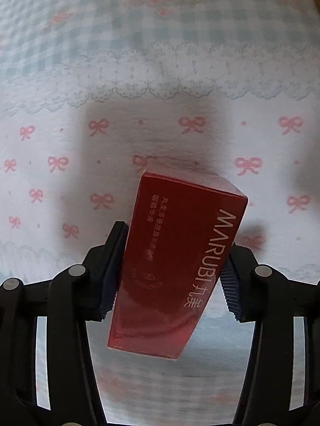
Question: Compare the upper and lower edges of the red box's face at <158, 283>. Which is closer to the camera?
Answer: the upper edge

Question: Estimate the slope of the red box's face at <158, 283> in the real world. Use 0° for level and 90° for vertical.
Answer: 13 degrees

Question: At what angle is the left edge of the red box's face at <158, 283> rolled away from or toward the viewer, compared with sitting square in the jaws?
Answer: 1 degree away from the viewer

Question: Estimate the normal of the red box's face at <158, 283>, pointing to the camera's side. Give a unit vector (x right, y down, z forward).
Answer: x=-0.06, y=0.34, z=-0.94

